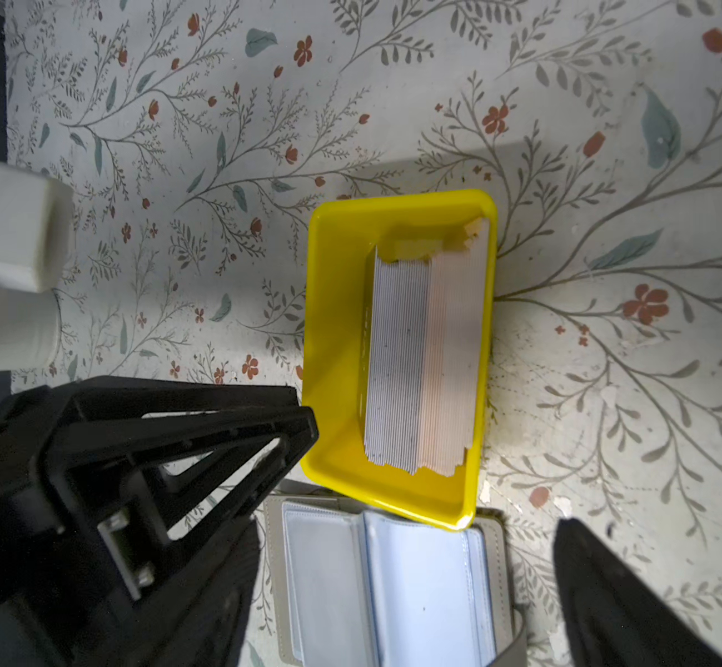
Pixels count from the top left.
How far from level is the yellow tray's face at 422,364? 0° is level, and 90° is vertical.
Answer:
0 degrees
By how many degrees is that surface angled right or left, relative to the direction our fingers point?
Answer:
31 degrees left
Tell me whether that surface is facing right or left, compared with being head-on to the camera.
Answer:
left
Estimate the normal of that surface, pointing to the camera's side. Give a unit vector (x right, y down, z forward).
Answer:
[-0.57, 0.03, -0.82]
